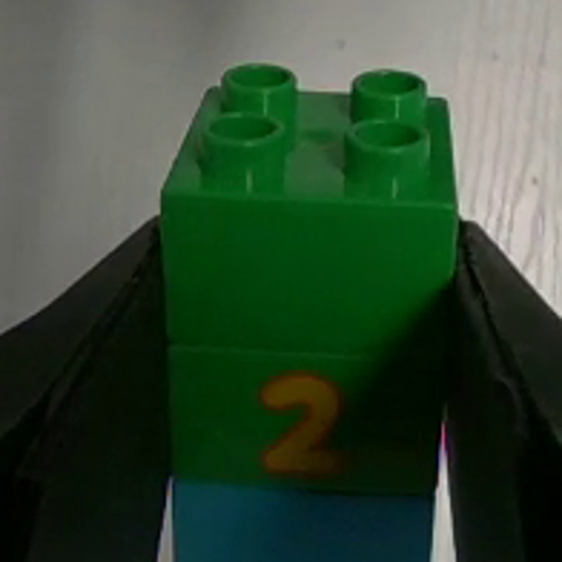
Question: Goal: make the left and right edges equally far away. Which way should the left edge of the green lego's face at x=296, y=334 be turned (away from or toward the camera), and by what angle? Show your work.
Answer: Normal (right, down, forward): (-0.12, 0.54, -0.83)
Result: turn it 8 deg toward the camera

